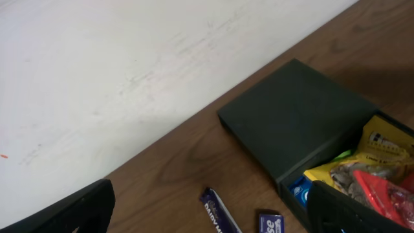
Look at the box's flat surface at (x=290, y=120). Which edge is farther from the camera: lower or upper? upper
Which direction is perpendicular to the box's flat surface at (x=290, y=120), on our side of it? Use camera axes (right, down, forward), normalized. [-0.30, -0.57, -0.76]
